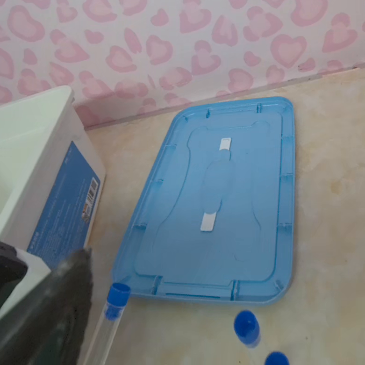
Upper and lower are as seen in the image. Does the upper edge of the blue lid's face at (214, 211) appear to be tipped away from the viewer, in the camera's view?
yes
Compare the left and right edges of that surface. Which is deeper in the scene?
the left edge
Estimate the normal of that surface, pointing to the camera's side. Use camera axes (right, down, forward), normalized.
x=-0.36, y=-0.60, z=-0.71
